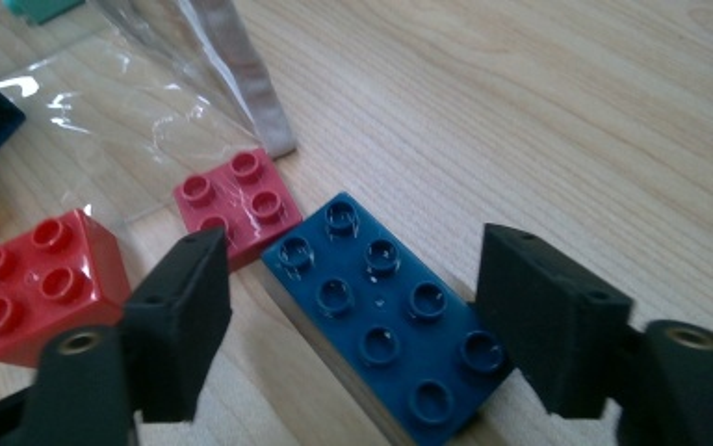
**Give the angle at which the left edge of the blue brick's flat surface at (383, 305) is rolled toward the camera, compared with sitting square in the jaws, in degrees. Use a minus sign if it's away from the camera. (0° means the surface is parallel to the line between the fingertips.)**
-9

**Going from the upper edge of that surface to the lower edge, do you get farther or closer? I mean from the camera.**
closer

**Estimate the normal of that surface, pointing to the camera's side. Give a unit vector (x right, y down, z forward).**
(-0.06, -0.45, -0.89)

